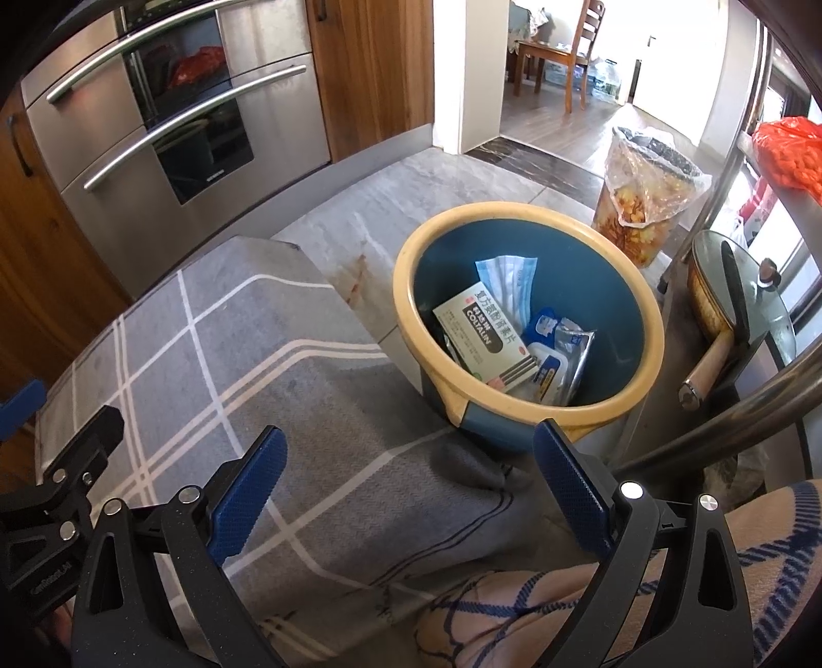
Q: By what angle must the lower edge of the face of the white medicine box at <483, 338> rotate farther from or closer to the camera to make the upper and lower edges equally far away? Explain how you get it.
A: Normal (right, down, forward): (0.01, -0.25, -0.97)
Result: turn it farther from the camera by 14 degrees
